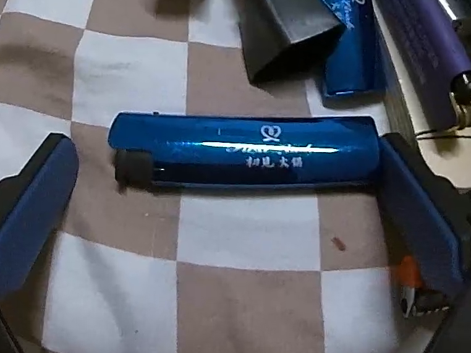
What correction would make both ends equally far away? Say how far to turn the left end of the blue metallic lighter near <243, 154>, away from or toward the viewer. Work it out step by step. Ends: left <107, 147>; right <379, 150>
Axis, right to left (right, down, forward): [-1.00, -0.02, -0.01]
Result: Turn it 2° away from the viewer.
